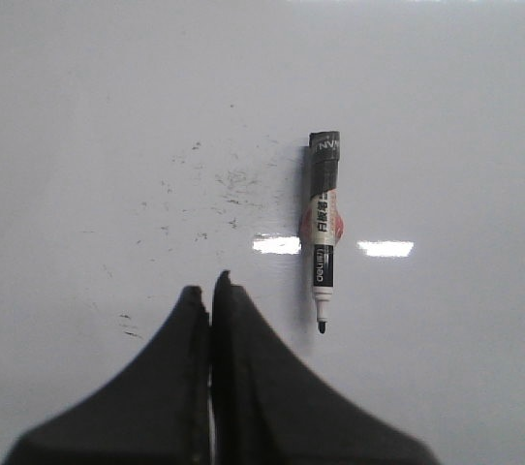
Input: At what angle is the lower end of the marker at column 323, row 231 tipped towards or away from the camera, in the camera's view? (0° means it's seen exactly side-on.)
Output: 6 deg towards the camera.
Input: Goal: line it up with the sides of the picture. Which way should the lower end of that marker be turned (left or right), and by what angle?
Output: Turn it 1 deg right.
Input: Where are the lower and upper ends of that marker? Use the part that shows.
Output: column 322, row 332 and column 324, row 131
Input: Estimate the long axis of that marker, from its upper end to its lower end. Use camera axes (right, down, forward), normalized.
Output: x=-0.03, y=1.00, z=-0.09
